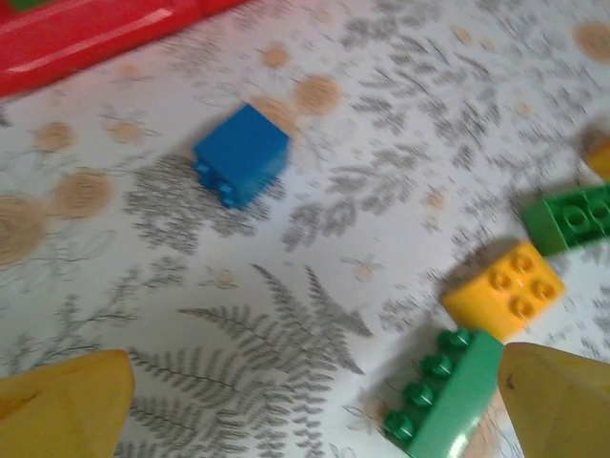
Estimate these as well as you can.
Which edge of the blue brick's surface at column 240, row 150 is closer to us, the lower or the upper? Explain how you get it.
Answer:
Normal (right, down, forward): (0.10, -0.28, -0.95)
Result: the lower edge
